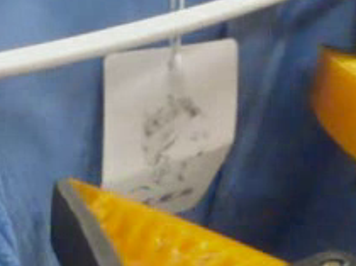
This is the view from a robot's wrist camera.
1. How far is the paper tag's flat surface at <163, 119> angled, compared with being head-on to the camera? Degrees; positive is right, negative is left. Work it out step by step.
Normal (right, down, forward): (0.51, 0.36, -0.78)
Result: 31
